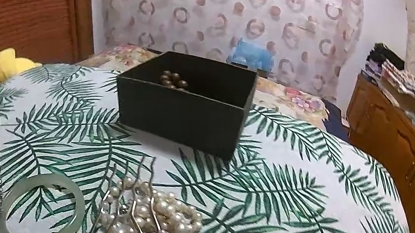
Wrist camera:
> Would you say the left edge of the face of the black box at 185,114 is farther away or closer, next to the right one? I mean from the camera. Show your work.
Normal (right, down, forward): (-0.30, 0.44, -0.85)
Result: Farther away.
